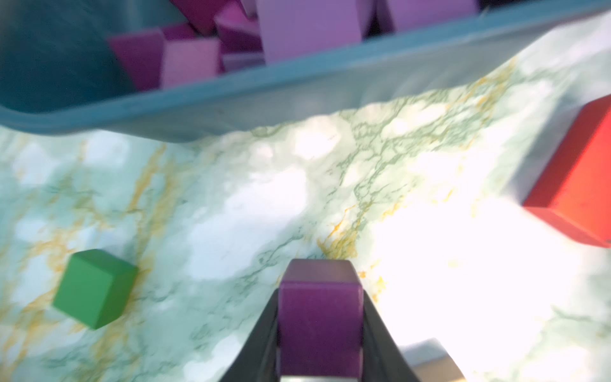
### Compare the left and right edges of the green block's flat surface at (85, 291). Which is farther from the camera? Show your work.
Normal (right, down, forward): (-0.16, 0.01, -0.99)
Result: The left edge.

